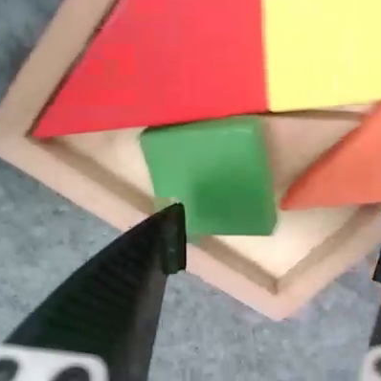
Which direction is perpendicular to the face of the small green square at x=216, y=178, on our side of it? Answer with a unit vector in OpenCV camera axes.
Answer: [-0.33, 0.54, -0.77]
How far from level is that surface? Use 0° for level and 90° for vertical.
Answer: 15°.
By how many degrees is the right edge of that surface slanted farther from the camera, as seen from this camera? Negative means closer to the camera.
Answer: -19
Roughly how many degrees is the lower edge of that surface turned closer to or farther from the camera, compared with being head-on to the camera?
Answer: Farther by 33°.
